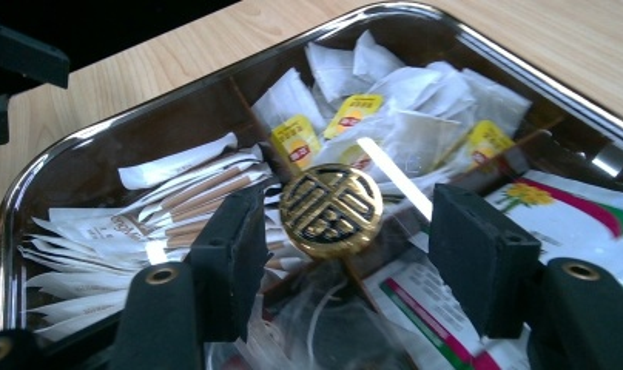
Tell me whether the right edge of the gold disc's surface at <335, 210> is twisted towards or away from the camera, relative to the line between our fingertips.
towards the camera

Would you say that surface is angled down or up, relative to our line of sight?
up

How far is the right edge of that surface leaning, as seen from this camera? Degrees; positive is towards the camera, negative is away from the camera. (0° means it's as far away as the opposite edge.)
7

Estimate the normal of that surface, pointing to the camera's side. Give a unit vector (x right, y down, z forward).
(-0.17, -0.57, -0.81)

